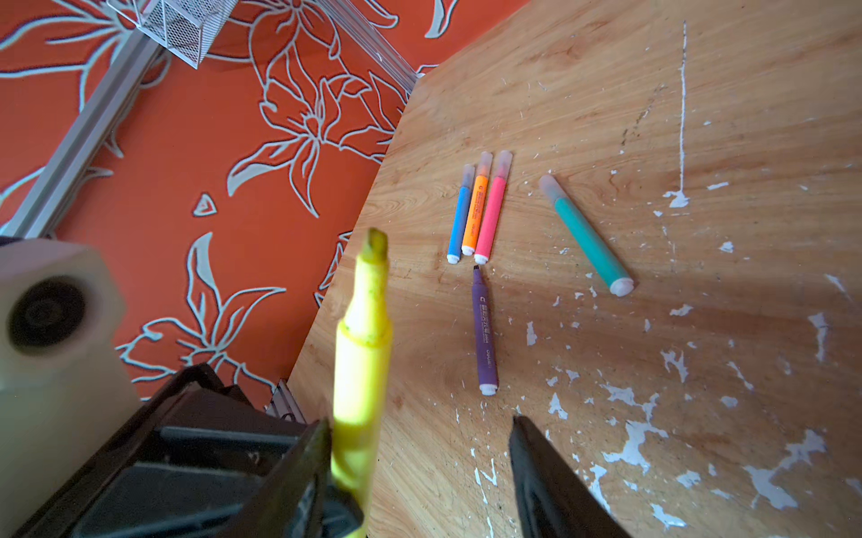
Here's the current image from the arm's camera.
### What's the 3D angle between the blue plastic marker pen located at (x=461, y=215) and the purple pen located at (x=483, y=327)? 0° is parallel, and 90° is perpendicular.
17°

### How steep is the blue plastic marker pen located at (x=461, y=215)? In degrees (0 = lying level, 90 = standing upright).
1°

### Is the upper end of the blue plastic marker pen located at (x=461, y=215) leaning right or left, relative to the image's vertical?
Right

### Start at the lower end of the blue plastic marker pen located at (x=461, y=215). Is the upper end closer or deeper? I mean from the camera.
Deeper

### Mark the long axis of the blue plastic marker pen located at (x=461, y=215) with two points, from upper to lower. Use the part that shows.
(x=471, y=164) and (x=451, y=263)

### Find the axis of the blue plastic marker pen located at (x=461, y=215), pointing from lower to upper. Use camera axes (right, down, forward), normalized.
x=0.22, y=-0.90, z=0.37

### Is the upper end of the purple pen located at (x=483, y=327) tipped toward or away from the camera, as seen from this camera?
Away from the camera

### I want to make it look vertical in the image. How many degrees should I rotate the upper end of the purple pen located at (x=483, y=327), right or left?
Turn it 5° right

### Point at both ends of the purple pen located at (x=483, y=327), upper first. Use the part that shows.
(x=477, y=265) and (x=489, y=395)

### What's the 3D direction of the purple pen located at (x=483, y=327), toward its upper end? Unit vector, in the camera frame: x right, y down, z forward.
x=0.01, y=-0.83, z=0.56

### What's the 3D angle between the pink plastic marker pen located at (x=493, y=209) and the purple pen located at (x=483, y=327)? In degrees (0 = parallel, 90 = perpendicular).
23°

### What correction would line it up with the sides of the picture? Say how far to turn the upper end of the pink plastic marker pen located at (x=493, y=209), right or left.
Turn it 14° left

